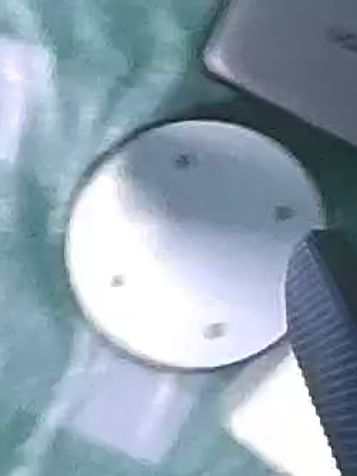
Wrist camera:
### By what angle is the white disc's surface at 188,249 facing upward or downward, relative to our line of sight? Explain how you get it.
Normal (right, down, forward): [0.05, 0.20, -0.98]
Result: downward by 13 degrees

